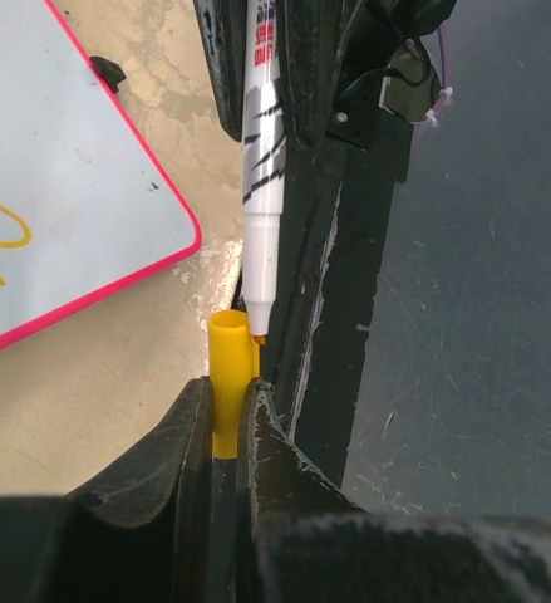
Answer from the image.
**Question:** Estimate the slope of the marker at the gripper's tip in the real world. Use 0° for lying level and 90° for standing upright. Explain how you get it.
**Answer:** Ends: upper (264, 0); lower (260, 343)
Axis, lower to upper (right, down, forward): [0.02, -0.97, -0.25]
Up: [0.37, -0.24, -0.89]
Result: 28°

